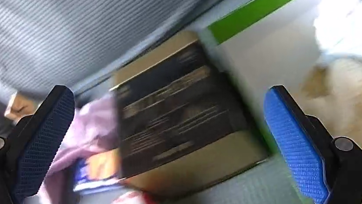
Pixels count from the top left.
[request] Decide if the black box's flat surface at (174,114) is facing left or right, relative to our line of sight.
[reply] Left
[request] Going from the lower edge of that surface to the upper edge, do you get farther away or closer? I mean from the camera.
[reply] Farther away
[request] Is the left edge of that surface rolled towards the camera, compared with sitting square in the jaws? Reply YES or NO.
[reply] NO
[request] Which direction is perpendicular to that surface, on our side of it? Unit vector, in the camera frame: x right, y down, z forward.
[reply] x=-0.46, y=-0.48, z=-0.74
